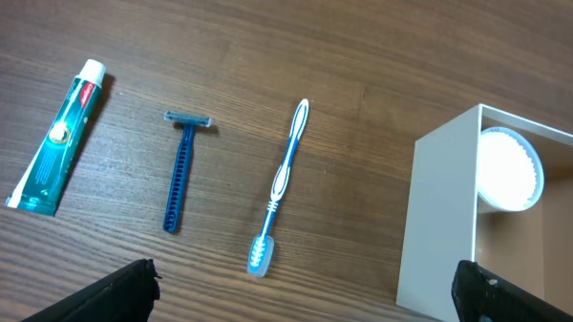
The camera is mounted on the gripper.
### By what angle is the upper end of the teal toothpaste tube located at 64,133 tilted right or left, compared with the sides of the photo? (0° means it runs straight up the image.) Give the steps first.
Ends: upper 96,61; lower 29,211
Result: 24 deg right

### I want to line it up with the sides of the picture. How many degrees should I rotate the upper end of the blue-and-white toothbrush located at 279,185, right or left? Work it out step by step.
Ends: upper 305,99; lower 252,275
Result: Turn it 17 deg left

